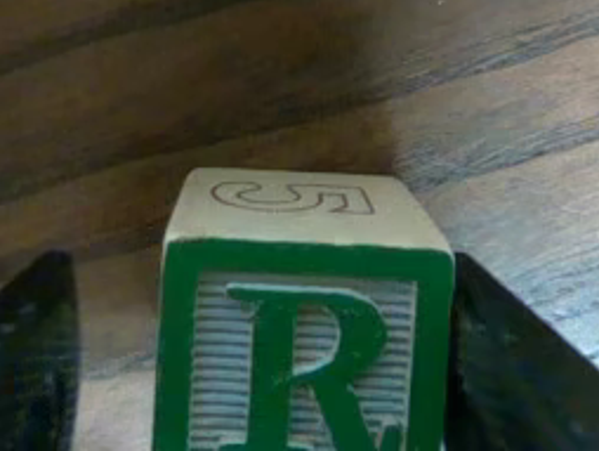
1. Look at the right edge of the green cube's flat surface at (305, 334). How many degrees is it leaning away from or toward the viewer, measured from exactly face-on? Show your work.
Normal (right, down, forward): [0.05, 0.29, -0.96]
Result: away by 4°
